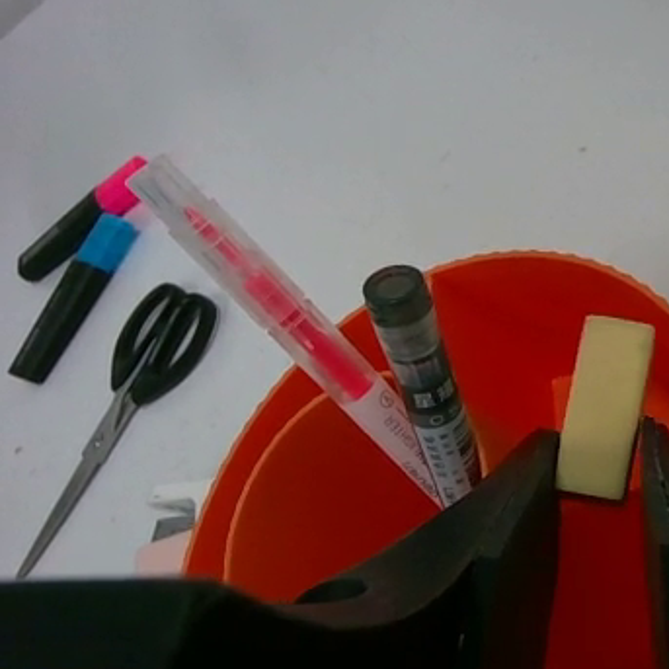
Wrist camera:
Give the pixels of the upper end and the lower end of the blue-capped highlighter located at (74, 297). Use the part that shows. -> (122, 219) and (24, 378)
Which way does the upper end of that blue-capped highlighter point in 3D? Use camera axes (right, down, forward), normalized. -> x=0.42, y=-0.89, z=0.14
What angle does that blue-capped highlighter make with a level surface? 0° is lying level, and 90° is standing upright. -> 2 deg.
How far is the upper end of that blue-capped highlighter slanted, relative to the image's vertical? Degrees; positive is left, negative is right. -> -32
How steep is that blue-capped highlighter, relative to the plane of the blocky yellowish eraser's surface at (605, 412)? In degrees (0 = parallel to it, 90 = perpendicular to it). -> 5 deg.
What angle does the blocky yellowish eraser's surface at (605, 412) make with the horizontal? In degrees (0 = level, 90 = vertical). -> 26 deg.
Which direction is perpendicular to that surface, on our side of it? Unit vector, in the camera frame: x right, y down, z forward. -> x=-0.39, y=-0.22, z=-0.90
